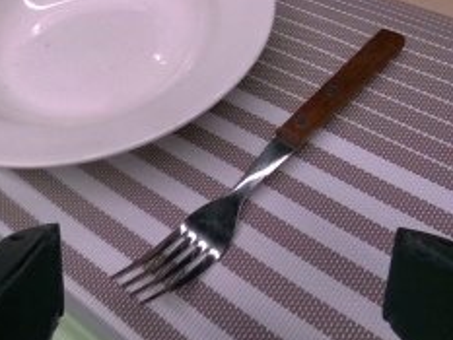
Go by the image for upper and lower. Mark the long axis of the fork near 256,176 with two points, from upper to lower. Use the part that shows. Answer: 394,29 and 137,302
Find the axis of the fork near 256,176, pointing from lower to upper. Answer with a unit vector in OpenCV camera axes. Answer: (0.65, -0.67, 0.35)
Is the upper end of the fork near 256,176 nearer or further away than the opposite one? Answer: Further away.
